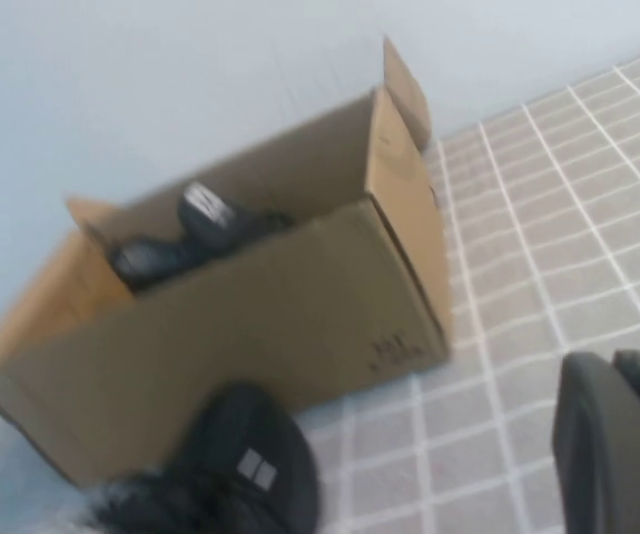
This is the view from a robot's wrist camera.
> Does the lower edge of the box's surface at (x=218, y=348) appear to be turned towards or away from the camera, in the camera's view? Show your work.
Normal (right, down, forward): (-0.08, 0.55, -0.83)
Result: Away from the camera
